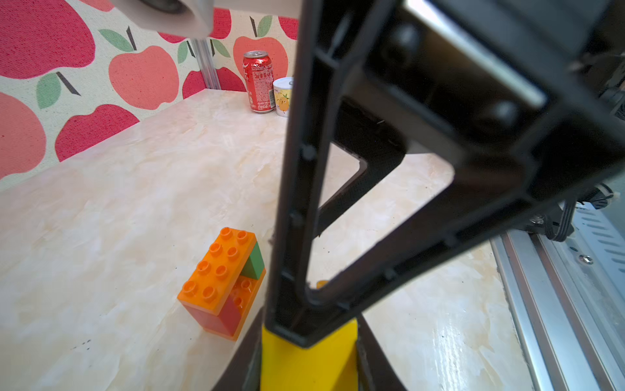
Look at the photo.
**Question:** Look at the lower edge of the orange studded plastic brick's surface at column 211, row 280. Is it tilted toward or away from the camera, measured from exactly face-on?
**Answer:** toward

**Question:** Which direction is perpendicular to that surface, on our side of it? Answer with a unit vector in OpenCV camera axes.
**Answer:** (-0.03, -0.74, -0.68)

